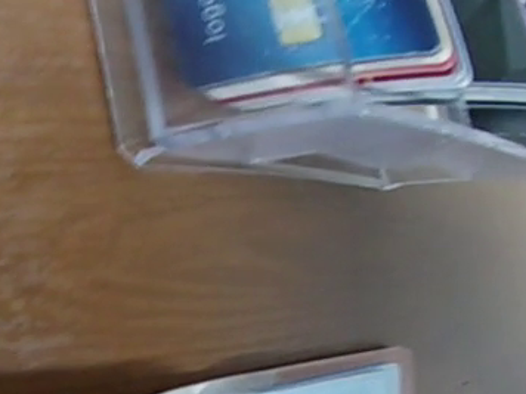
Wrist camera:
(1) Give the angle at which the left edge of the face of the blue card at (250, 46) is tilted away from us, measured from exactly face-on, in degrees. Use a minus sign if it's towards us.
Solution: 27
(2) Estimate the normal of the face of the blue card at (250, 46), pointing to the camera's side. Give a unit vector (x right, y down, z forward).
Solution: [-0.43, -0.04, -0.90]
